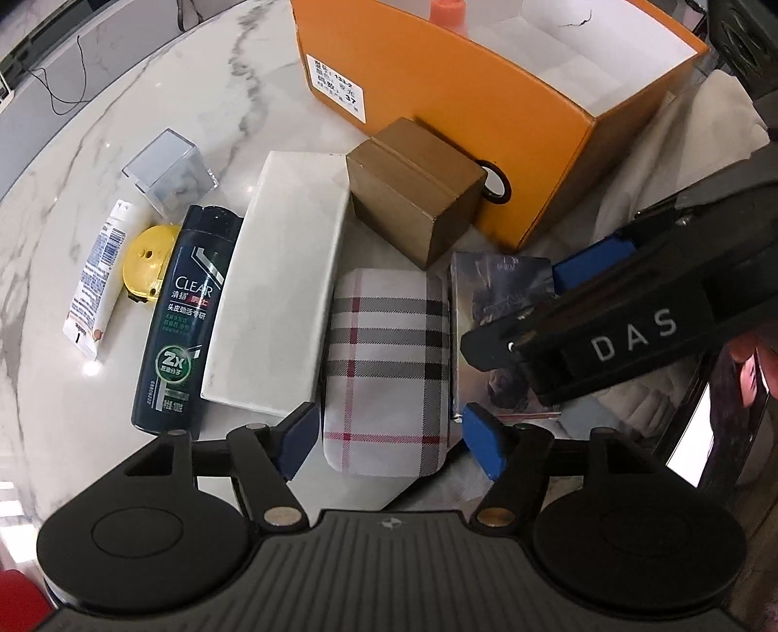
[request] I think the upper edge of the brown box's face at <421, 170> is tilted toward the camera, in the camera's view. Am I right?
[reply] no
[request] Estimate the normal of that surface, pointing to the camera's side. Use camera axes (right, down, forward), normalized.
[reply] x=-0.02, y=-0.28, z=-0.96
